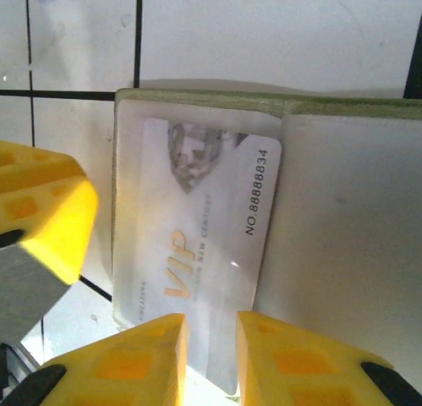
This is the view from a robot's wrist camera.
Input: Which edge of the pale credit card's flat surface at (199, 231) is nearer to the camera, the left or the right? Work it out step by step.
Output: Normal (right, down, forward): [-0.63, 0.11, -0.77]
Result: the right edge
